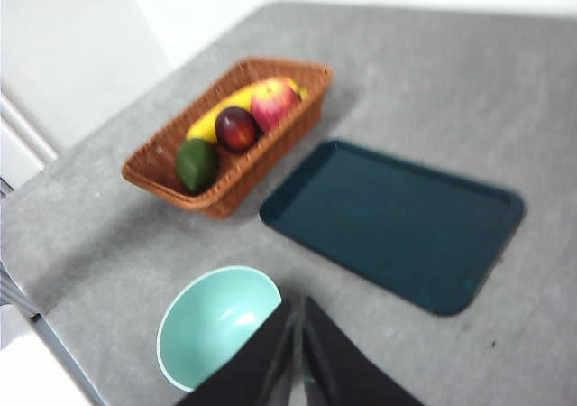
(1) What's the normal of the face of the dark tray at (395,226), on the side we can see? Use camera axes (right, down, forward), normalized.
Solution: x=-0.29, y=-0.67, z=-0.69
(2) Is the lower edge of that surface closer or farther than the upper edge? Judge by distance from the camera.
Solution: Closer.
